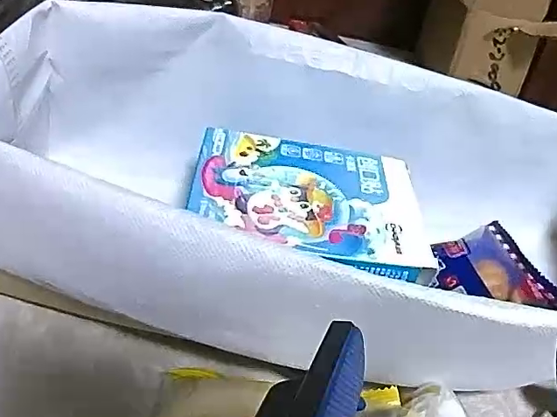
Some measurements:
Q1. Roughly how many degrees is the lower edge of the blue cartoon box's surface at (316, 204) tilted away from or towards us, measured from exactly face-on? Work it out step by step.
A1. Normal (right, down, forward): x=0.16, y=-0.77, z=-0.62
Result: 52° towards

